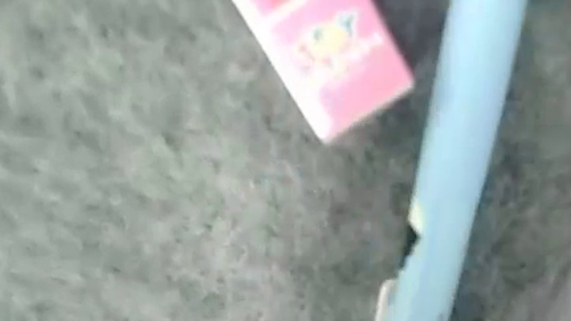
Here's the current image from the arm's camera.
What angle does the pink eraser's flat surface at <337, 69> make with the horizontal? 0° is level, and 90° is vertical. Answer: 6°
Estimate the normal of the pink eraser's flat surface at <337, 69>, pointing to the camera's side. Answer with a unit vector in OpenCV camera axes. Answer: [-0.05, 0.20, -0.98]
